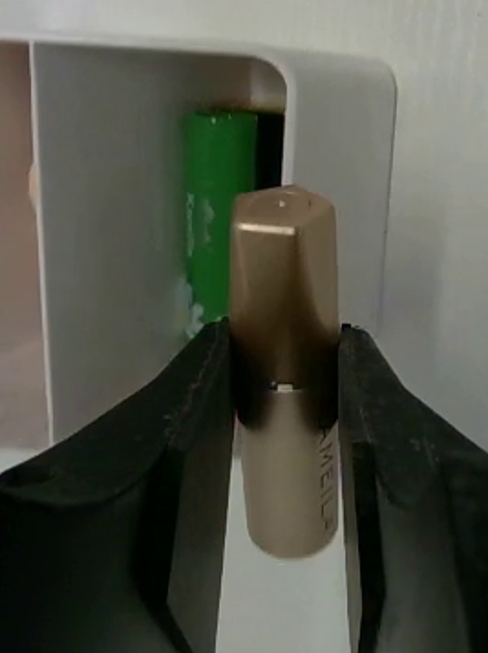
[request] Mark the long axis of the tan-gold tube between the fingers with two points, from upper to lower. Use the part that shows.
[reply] (279, 187) and (293, 557)
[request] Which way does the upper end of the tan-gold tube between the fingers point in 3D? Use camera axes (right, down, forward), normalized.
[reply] [-0.06, -0.87, -0.49]
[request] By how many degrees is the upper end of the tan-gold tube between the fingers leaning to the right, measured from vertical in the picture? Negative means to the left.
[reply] -2
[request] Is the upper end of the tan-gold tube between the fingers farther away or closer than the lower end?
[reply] Closer
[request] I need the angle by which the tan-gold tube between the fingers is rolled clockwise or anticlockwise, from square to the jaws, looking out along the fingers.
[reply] 0 degrees
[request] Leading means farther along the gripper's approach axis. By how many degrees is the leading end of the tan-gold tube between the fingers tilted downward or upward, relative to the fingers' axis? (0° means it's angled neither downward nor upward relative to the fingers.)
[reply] 63 degrees up
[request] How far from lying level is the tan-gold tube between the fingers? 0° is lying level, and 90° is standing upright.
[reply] 9 degrees
